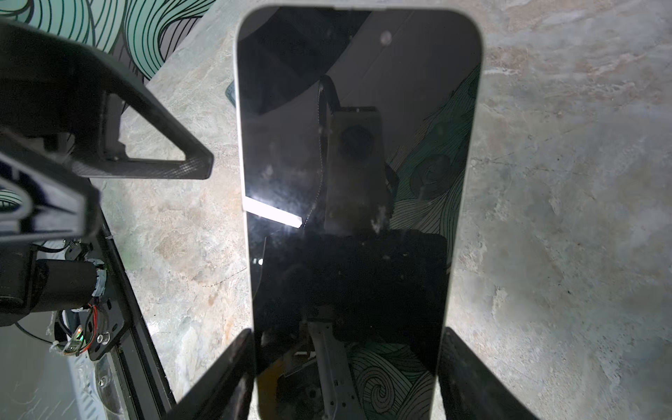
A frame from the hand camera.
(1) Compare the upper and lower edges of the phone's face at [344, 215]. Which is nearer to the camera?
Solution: Upper
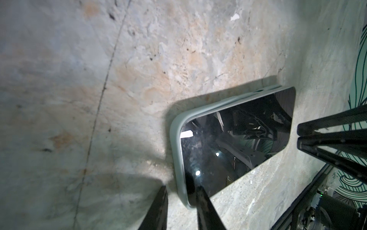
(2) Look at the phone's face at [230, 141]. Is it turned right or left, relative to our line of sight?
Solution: Right
